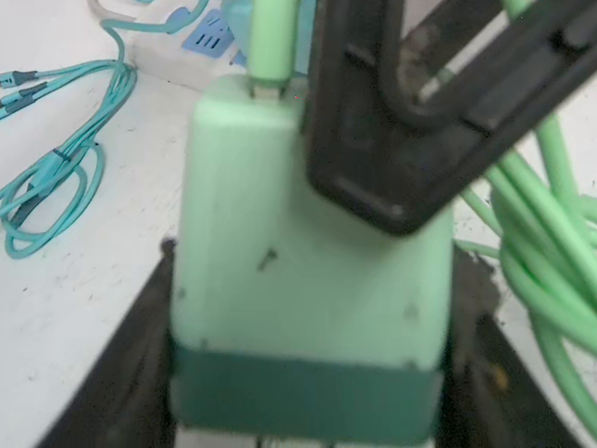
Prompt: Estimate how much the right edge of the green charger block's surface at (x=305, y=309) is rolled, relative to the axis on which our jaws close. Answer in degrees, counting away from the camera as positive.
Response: -5

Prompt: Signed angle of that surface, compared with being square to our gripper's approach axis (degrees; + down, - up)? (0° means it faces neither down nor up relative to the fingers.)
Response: -30

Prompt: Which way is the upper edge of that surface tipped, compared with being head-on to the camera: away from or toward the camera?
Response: Toward.

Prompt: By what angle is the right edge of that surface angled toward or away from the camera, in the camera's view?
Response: 4° toward.

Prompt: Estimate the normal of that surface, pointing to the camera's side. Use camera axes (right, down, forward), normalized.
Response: [-0.08, 0.35, -0.93]

